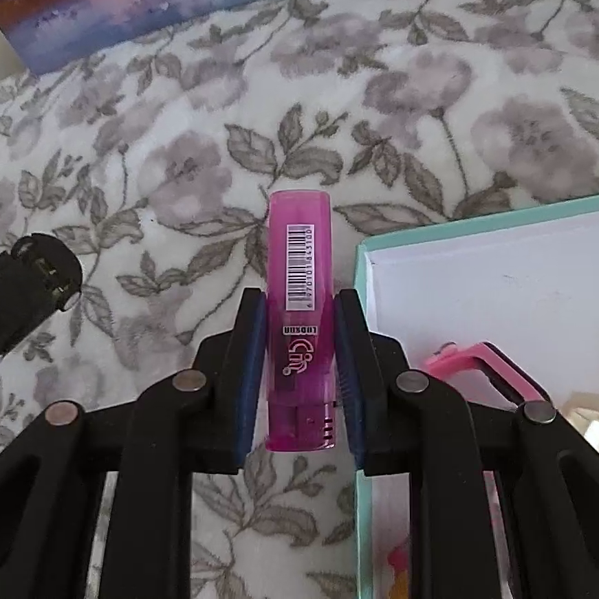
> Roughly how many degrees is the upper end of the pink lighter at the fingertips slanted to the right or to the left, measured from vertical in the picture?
0 degrees
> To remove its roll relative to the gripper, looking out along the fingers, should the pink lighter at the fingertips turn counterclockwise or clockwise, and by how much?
0 degrees
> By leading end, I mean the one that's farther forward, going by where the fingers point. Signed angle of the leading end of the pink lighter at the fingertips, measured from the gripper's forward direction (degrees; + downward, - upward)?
-50
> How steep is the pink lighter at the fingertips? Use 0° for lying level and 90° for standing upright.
2 degrees
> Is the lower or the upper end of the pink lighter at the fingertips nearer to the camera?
The lower end
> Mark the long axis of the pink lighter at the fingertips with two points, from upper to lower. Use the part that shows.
(300, 190) and (299, 451)
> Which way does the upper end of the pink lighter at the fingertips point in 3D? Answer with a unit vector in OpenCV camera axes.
x=0.00, y=-0.98, z=0.18
